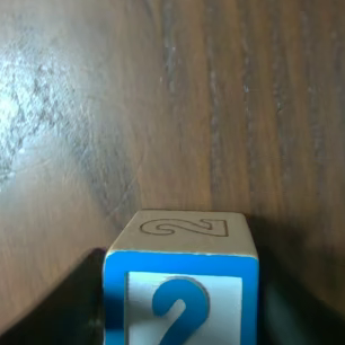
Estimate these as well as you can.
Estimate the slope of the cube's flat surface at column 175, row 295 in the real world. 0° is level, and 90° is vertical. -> 2 degrees.
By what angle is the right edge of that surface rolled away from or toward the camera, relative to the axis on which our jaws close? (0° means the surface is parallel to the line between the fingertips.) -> Toward the camera by 3 degrees.
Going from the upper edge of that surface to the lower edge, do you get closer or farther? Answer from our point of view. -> Farther.
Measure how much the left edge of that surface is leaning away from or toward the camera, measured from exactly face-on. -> Away from the camera by 4 degrees.
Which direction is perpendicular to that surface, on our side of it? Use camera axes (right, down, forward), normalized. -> x=-0.07, y=0.17, z=-0.98
